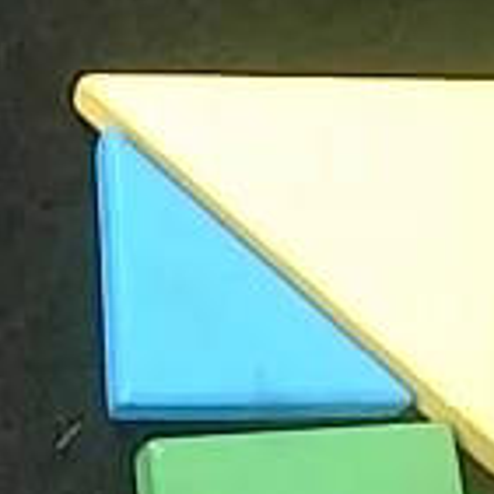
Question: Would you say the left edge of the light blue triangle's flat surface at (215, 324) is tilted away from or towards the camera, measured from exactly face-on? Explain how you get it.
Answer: Normal (right, down, forward): x=0.23, y=-0.38, z=-0.90
Result: Towards the camera.

